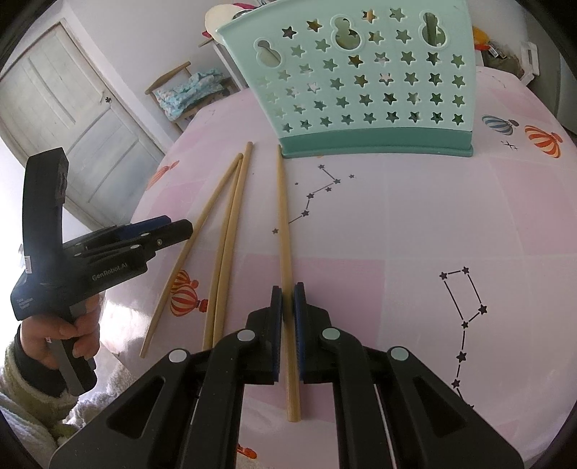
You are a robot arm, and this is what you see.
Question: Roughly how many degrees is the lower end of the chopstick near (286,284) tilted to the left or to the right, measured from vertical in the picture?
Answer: 3 degrees right

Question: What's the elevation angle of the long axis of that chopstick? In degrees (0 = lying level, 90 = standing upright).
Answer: 0 degrees

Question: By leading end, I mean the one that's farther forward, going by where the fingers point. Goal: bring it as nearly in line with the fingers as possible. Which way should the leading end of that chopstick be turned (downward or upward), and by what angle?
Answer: turn it 40 degrees down

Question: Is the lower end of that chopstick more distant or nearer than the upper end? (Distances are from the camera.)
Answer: nearer

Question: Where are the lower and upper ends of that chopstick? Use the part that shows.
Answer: (294,422) and (279,145)

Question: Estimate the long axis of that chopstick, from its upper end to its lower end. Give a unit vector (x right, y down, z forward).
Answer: (0.05, 0.80, -0.59)

